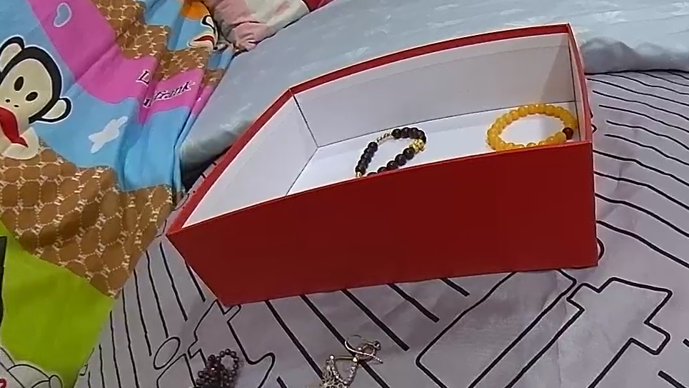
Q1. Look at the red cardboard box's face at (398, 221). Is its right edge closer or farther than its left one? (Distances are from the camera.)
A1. closer

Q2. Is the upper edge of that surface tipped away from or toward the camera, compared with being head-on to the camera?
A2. toward the camera

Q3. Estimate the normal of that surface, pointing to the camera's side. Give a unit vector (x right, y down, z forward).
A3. (-0.29, 0.62, -0.72)

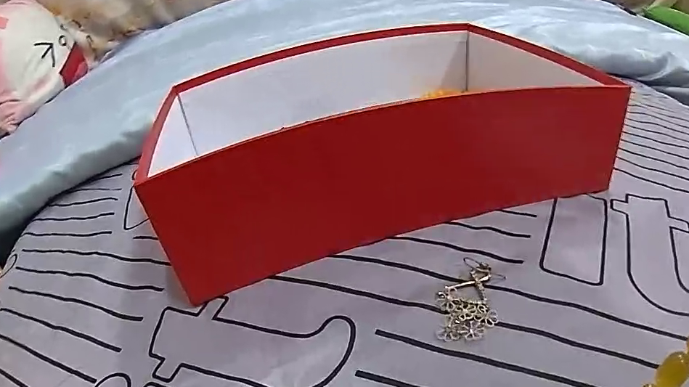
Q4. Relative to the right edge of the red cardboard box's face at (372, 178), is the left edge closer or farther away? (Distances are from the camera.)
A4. closer

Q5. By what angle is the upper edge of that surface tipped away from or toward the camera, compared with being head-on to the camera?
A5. toward the camera by 28 degrees

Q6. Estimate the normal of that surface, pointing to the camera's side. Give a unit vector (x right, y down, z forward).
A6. (0.26, 0.47, -0.84)

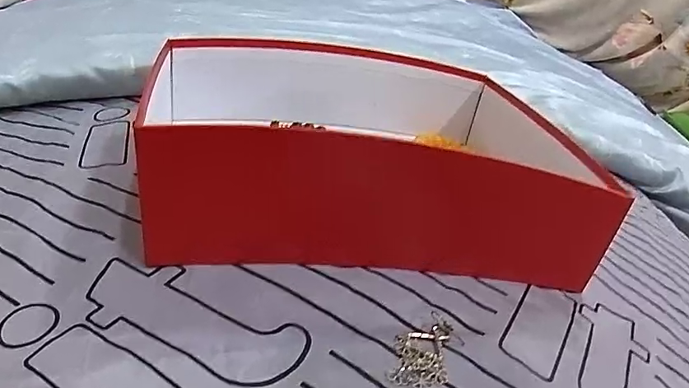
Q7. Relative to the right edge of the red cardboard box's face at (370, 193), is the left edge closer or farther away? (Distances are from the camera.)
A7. closer

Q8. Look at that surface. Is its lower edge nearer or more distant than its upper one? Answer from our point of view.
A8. more distant

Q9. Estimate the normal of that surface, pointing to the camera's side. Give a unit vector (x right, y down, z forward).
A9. (0.19, 0.51, -0.84)

